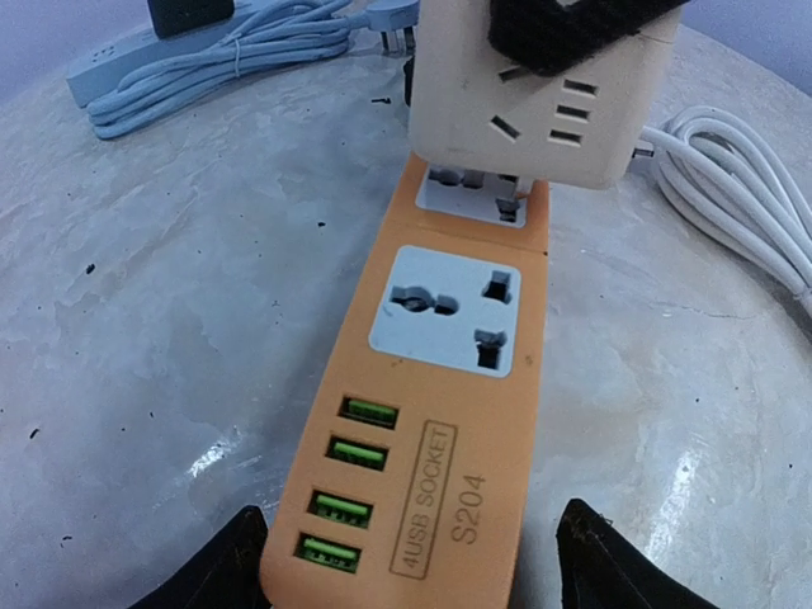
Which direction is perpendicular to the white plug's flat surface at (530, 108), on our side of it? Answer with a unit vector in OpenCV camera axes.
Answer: x=-0.09, y=0.76, z=-0.65
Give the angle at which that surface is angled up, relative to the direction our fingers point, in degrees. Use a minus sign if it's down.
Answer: -23
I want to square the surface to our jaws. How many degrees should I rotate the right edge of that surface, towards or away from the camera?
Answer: turn it away from the camera by 6°
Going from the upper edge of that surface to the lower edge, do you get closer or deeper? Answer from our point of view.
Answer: deeper
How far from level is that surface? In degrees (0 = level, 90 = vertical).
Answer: 85°
